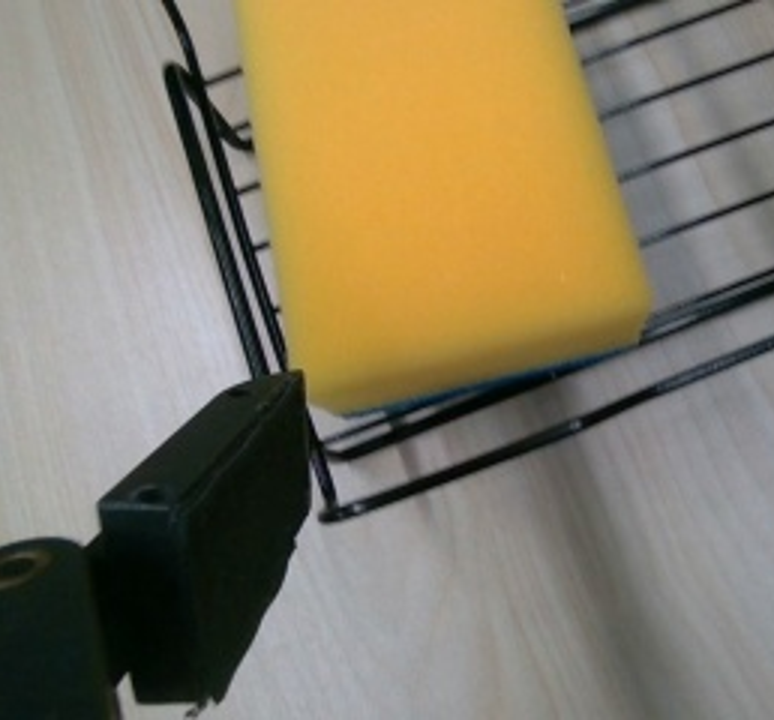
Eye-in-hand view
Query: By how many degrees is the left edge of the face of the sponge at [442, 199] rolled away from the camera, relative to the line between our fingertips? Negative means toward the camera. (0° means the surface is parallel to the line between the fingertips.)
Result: 4
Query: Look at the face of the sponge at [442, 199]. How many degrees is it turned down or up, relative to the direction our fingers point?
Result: 31 degrees up.
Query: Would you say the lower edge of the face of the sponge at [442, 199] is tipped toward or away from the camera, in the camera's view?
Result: Toward.
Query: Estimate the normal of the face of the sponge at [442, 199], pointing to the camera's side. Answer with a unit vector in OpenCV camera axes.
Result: x=-0.20, y=-0.23, z=-0.95
